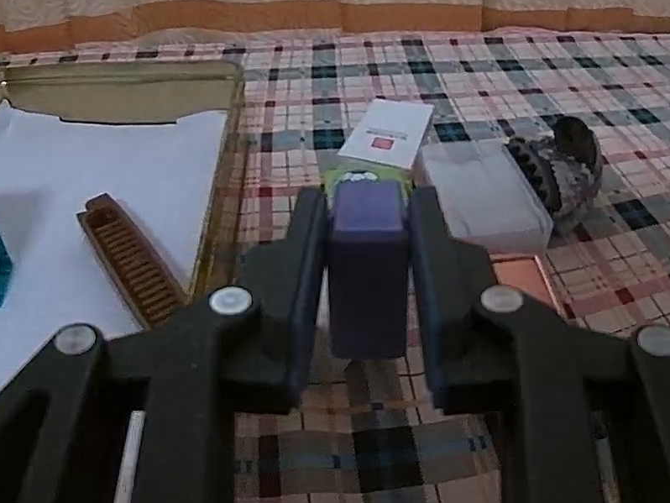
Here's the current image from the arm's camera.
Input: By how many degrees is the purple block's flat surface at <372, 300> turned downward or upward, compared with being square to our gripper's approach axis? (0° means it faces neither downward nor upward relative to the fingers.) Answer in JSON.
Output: {"direction": "down", "degrees": 2}
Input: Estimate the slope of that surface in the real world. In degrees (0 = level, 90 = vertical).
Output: 83 deg.
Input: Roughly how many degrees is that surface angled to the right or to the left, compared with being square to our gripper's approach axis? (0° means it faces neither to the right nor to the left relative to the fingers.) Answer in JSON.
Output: {"direction": "none", "degrees": 0}
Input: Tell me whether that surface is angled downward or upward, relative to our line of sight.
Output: Down.
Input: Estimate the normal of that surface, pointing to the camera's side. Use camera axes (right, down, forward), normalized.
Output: x=-0.05, y=0.61, z=-0.79
